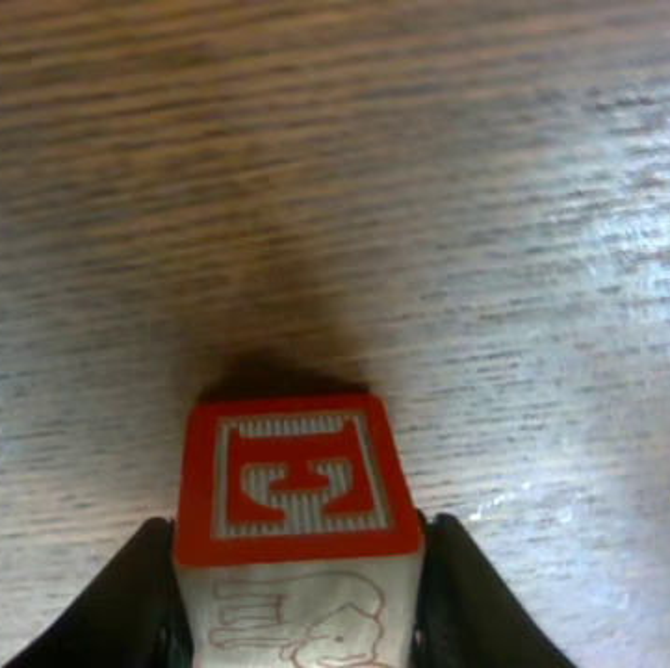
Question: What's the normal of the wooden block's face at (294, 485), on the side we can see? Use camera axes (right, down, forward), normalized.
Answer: x=0.02, y=-0.80, z=-0.60

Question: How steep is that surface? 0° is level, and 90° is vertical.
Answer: 86 degrees.

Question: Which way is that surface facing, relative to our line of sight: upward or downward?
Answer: Up.

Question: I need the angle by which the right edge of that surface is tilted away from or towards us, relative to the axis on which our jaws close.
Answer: 3 degrees towards.

